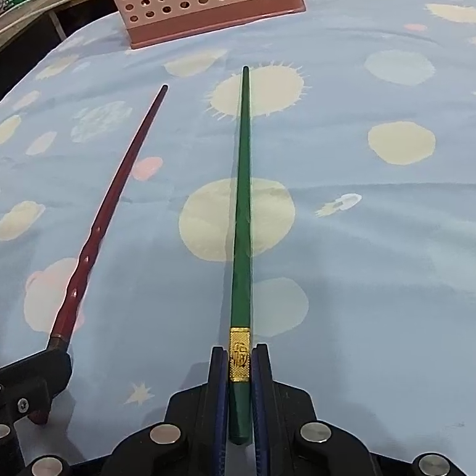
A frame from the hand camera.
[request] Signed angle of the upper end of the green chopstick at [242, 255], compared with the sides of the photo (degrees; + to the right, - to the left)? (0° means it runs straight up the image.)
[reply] 1
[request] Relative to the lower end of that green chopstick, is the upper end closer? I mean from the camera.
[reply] No
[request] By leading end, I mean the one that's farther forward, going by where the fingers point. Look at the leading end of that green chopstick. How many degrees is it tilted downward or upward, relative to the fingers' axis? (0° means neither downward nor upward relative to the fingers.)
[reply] 39° up
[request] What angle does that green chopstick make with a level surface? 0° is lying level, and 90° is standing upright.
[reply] 2°
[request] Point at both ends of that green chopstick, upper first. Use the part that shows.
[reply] [245, 66] and [239, 444]
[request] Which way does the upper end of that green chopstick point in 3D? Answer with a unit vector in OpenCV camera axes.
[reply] (0.02, -0.77, 0.64)
